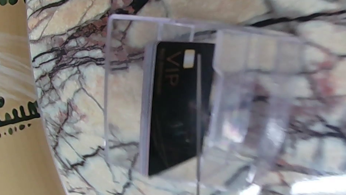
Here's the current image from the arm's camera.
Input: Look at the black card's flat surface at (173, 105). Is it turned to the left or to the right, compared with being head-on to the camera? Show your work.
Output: Normal (right, down, forward): x=0.62, y=0.27, z=-0.74
Result: right
